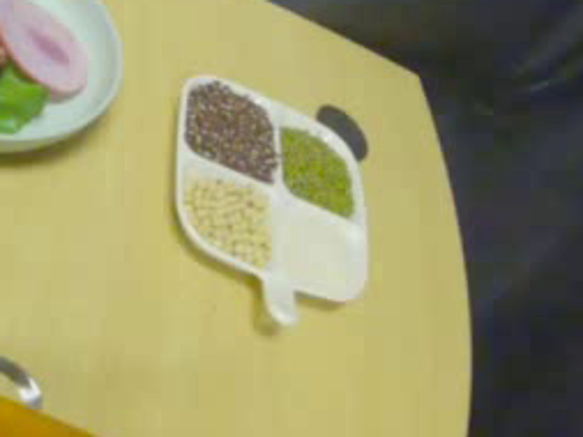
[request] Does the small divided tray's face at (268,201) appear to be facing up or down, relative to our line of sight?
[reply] Up.
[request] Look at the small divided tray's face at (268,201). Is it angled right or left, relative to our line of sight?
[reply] Right.
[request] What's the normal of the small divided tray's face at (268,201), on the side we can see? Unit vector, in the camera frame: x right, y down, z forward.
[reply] [0.61, -0.46, -0.65]
